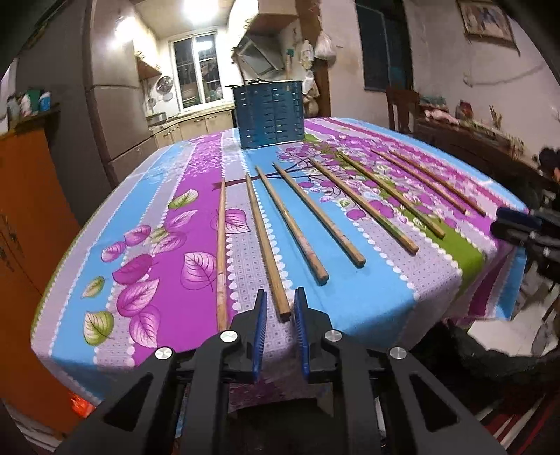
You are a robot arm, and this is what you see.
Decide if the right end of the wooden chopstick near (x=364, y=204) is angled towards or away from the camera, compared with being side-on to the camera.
Towards.
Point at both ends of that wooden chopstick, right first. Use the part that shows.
(x=415, y=253) and (x=308, y=159)
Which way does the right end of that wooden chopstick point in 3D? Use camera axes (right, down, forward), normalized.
[0.27, 0.55, -0.79]
